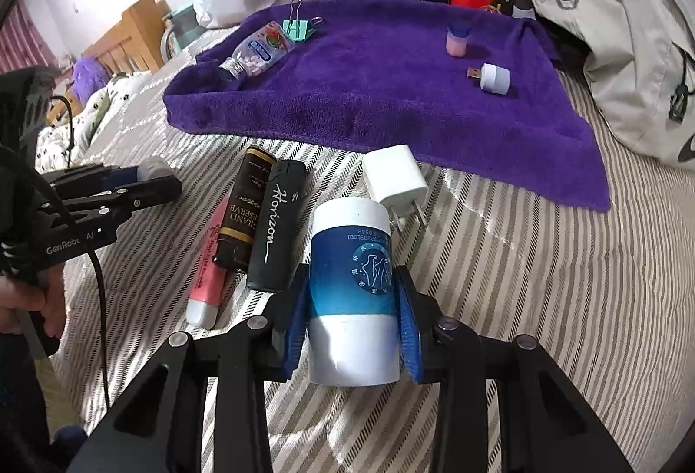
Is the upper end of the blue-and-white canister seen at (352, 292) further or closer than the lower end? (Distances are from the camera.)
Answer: further
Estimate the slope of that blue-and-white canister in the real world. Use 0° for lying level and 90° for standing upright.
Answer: 4°
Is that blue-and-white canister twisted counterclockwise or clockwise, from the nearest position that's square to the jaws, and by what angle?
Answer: counterclockwise by 2°
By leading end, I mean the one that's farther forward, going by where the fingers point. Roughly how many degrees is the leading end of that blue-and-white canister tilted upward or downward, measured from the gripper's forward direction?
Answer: upward by 48°
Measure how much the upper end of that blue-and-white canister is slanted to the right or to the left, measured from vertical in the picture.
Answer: to the left by 2°
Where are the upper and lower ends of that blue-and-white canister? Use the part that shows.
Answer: (350, 197) and (354, 386)
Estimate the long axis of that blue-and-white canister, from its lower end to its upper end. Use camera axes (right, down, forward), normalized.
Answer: [-0.02, -0.94, 0.34]
